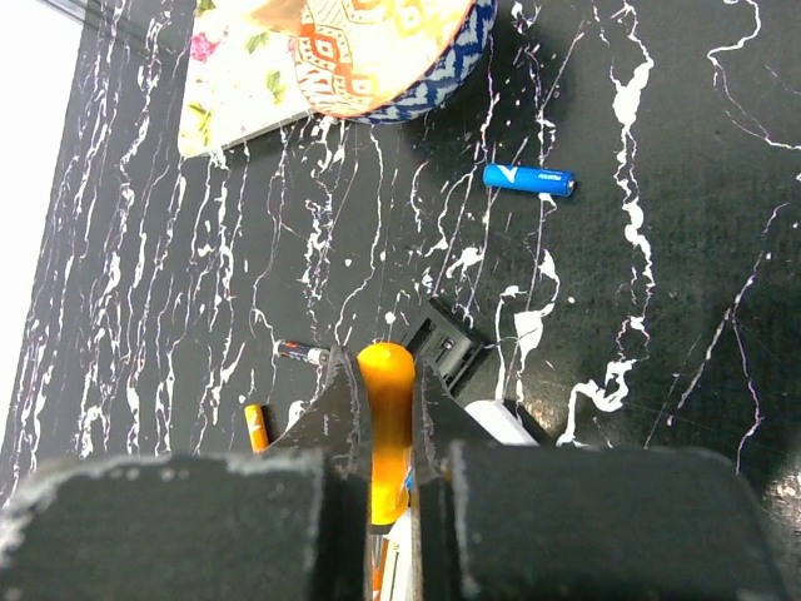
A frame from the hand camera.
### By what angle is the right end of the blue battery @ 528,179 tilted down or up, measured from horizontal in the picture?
Down by 8°.

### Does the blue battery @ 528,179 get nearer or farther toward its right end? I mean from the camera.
Nearer.

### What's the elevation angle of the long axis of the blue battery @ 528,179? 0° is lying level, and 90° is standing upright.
2°.

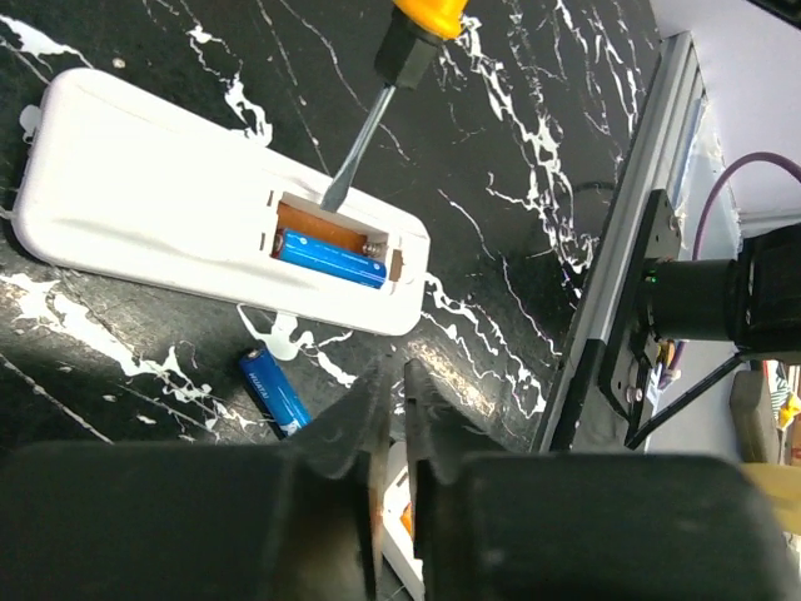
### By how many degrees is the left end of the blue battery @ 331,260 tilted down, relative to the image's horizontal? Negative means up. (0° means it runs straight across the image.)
-18

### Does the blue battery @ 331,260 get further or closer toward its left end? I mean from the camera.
Closer.

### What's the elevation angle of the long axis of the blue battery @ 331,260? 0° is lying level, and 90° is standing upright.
0°.

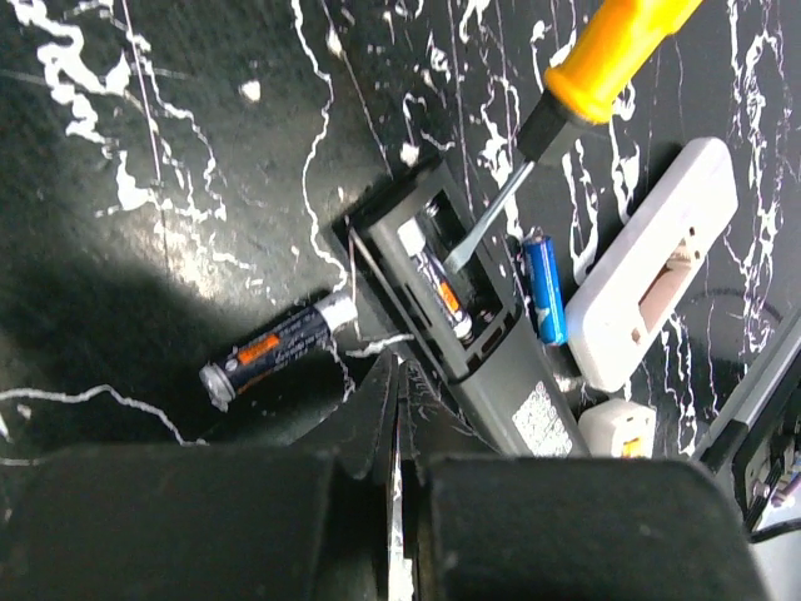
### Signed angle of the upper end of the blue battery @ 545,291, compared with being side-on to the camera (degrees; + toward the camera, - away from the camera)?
22

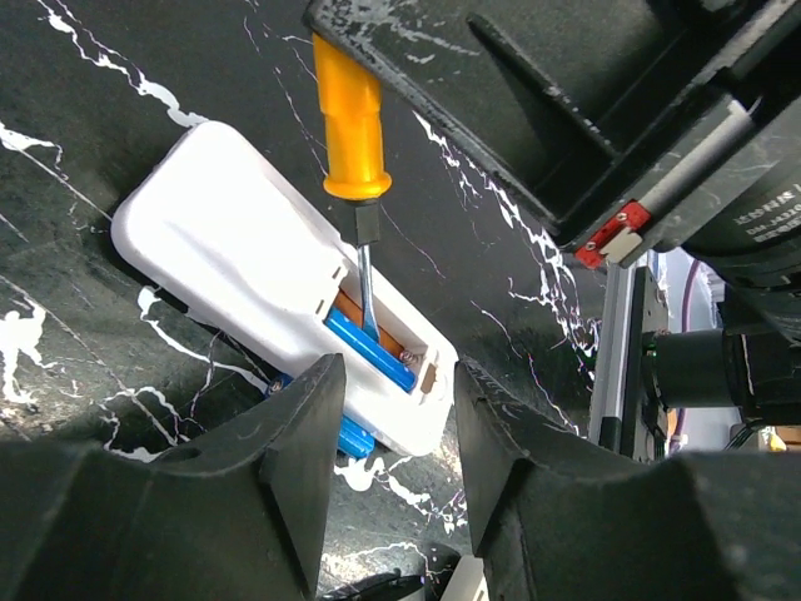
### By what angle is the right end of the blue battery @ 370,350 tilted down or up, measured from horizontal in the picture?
Down by 39°.

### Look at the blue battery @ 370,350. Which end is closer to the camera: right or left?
Left.

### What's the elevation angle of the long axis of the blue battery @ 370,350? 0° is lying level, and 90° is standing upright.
1°.

